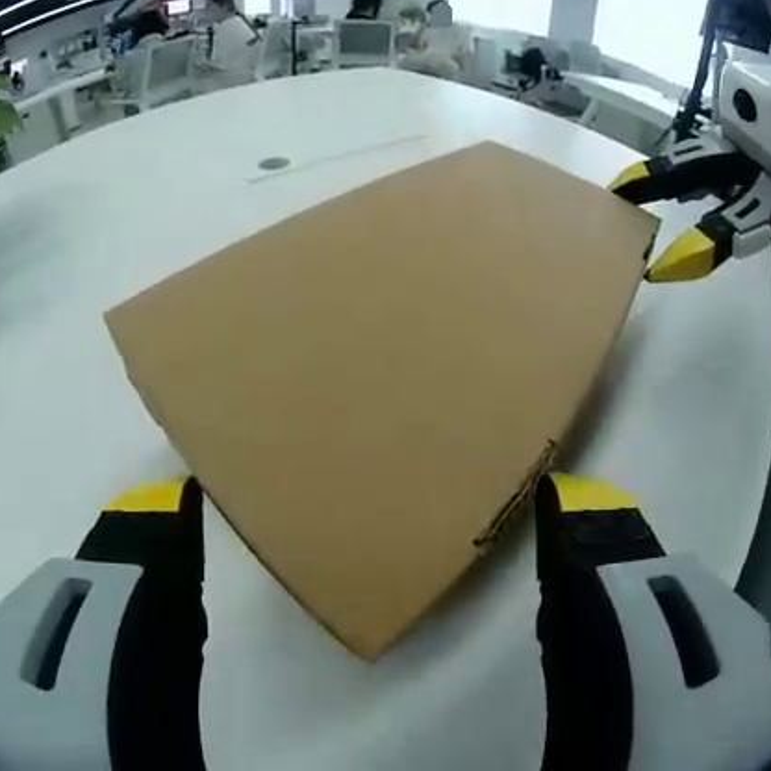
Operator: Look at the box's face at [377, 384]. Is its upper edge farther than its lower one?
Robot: yes
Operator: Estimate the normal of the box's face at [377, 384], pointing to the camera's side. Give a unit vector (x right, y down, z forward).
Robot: [0.07, -0.56, -0.82]
